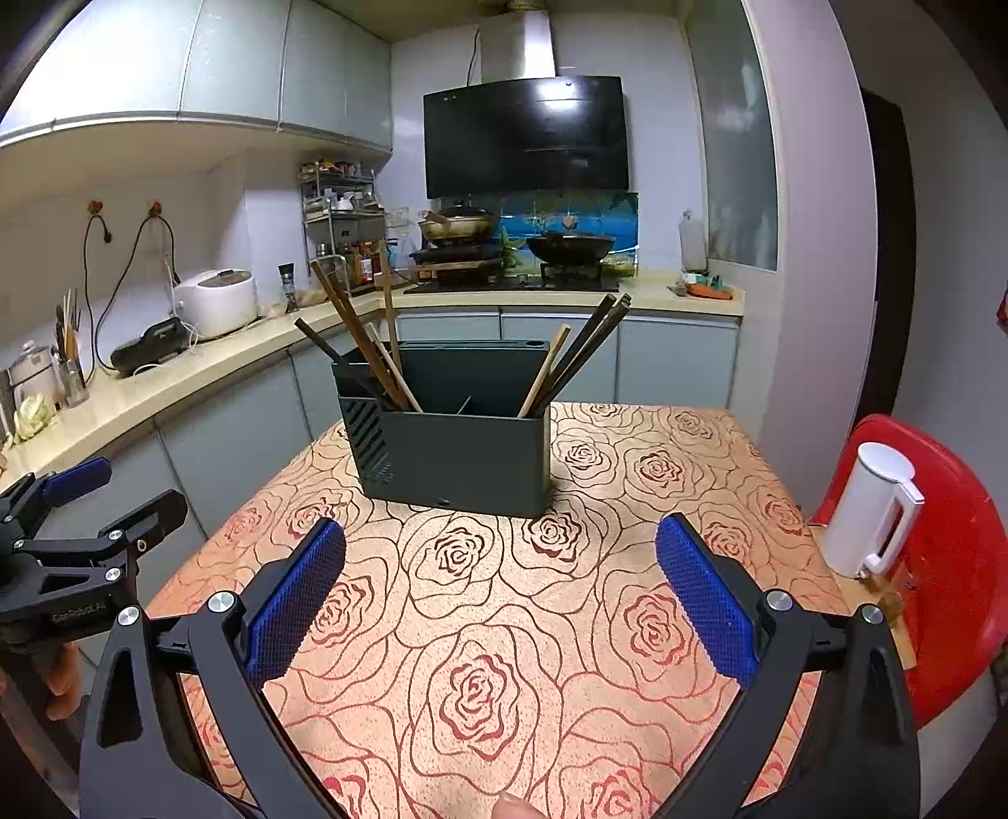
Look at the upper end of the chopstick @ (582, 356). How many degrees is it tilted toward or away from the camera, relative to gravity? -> toward the camera by 19°
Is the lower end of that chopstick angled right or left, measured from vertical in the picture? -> left
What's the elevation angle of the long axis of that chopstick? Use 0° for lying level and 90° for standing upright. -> 53°
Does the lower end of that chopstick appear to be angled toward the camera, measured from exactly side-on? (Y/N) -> N
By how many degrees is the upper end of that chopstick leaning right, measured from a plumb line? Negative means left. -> 34
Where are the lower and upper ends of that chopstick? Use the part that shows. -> (533, 414) and (630, 298)
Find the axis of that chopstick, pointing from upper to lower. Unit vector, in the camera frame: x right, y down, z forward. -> (-0.45, 0.59, 0.67)
